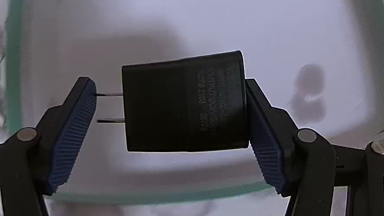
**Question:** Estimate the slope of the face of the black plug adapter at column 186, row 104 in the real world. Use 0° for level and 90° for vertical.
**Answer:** 5 deg

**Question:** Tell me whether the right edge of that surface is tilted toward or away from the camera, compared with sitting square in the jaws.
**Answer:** toward the camera

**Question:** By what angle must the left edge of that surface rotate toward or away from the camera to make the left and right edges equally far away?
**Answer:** turn it 6 deg toward the camera

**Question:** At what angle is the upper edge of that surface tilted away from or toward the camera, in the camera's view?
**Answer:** 5 deg toward the camera

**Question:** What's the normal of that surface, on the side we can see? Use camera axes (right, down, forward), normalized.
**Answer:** x=-0.07, y=0.10, z=-0.99

